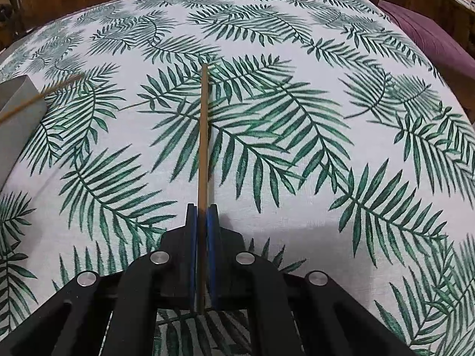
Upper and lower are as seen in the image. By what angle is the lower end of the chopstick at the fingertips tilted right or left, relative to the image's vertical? 1° left.
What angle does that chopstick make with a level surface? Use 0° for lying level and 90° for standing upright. 2°.
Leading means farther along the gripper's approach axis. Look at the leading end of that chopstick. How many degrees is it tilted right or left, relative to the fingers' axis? 1° right.
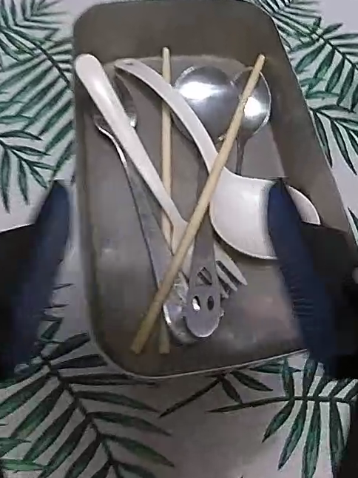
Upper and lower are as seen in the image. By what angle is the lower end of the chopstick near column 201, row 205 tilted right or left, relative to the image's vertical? 23° left.
